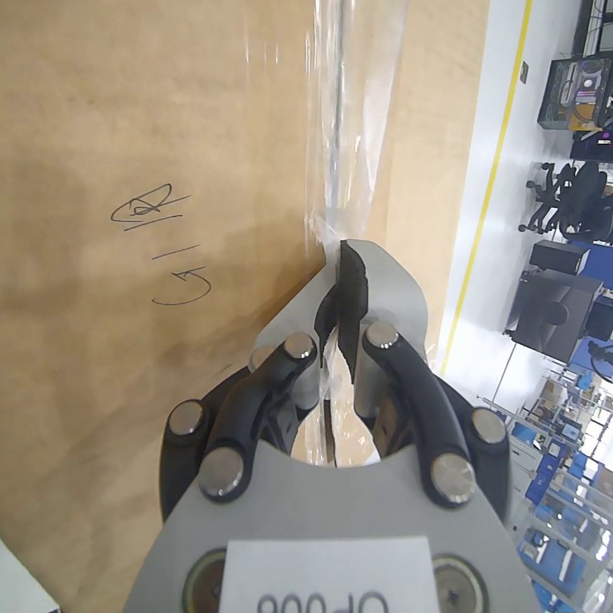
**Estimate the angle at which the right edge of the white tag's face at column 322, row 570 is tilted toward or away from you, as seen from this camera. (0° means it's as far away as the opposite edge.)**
1 deg toward me

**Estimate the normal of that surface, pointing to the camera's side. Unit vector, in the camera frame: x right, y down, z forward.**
x=-0.07, y=-0.63, z=-0.78

